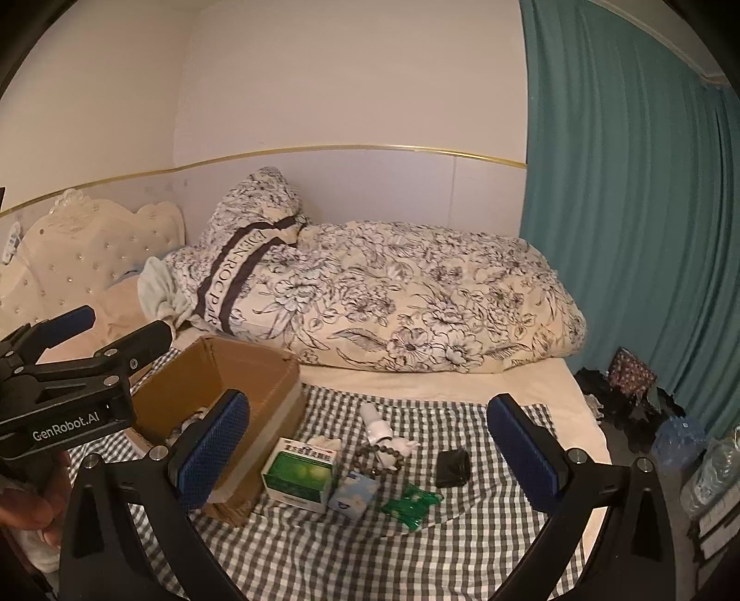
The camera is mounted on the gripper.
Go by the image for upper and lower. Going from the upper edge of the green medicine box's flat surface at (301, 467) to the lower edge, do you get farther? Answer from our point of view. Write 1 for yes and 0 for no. 0
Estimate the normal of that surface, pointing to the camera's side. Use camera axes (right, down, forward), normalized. x=0.07, y=-0.92, z=-0.40
